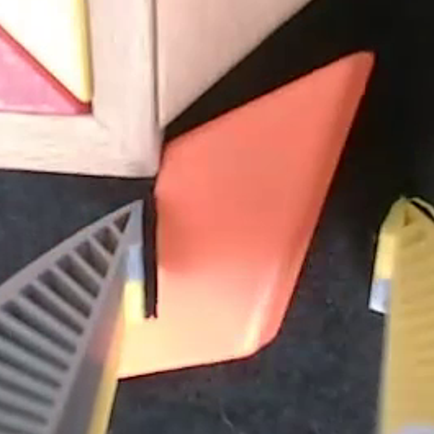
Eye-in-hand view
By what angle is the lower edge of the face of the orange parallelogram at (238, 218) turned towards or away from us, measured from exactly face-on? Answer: Away by 29 degrees.
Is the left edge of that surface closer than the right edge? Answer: No.
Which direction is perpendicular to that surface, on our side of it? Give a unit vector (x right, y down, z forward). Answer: x=-0.17, y=0.47, z=-0.87
